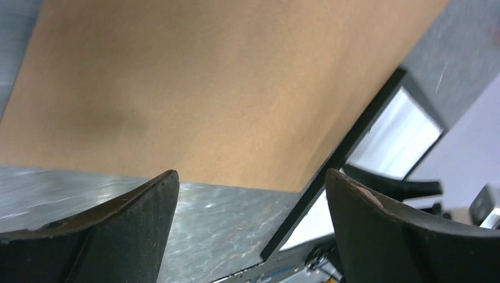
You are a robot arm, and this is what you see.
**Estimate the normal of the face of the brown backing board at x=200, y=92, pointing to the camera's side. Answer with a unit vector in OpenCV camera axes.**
x=0.54, y=0.57, z=-0.62

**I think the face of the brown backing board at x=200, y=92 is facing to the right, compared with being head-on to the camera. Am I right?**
Yes

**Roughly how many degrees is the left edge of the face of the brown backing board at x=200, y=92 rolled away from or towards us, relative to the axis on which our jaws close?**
33° towards us

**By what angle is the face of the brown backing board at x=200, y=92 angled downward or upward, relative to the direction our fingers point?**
7° upward

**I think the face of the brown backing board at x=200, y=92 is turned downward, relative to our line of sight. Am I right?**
Yes

